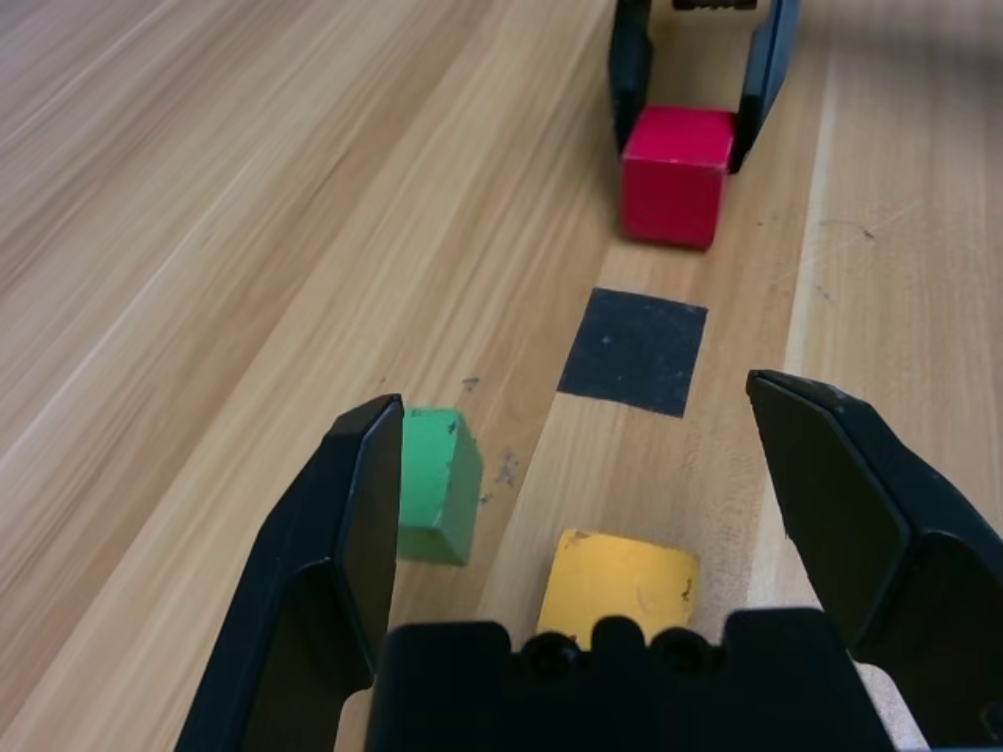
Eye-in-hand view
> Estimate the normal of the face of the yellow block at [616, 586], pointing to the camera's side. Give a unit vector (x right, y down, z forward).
x=-0.14, y=-0.56, z=-0.82
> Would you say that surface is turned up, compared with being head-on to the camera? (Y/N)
Y
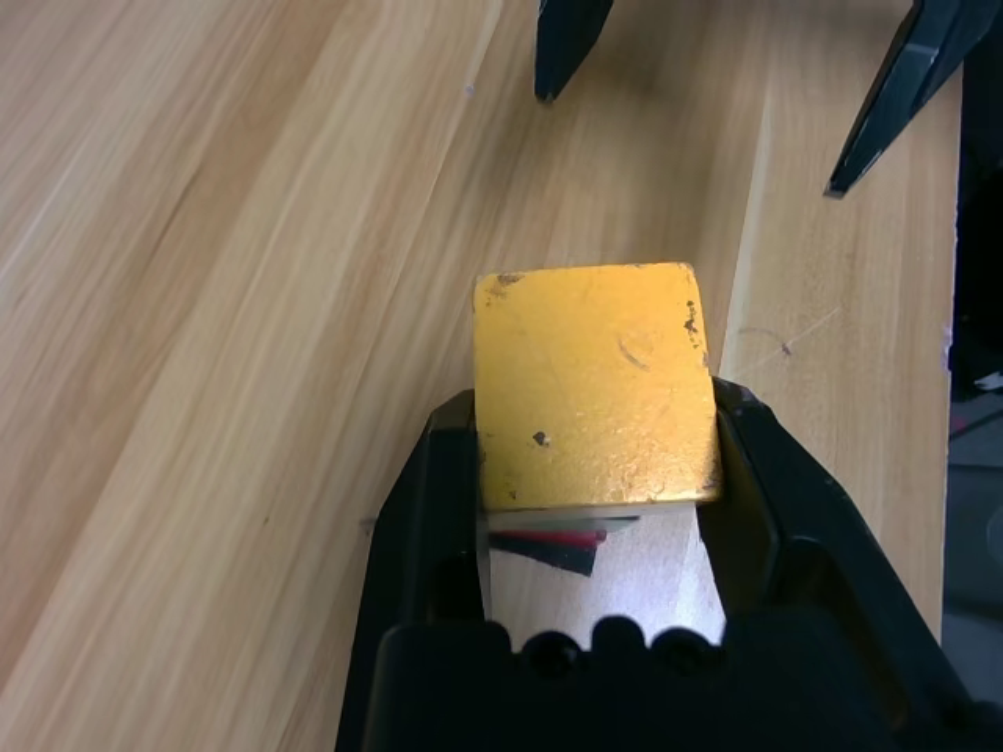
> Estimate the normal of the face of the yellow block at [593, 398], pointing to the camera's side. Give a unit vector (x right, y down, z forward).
x=-0.07, y=-0.30, z=-0.95
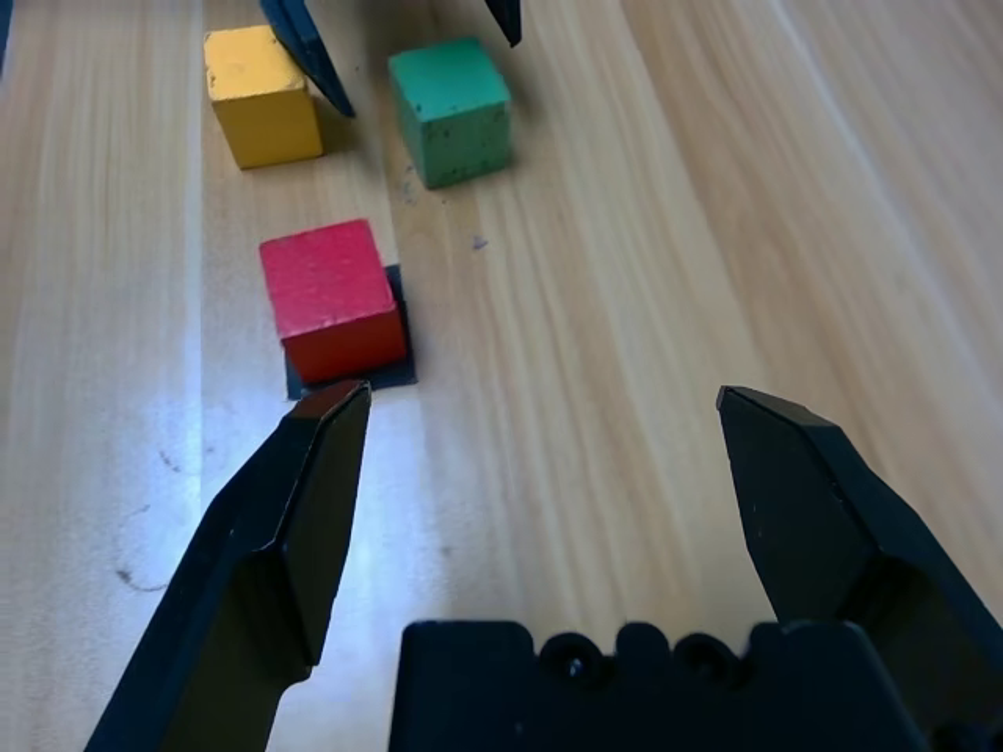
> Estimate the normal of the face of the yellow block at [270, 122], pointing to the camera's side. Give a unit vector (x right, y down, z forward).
x=0.33, y=0.83, z=-0.45
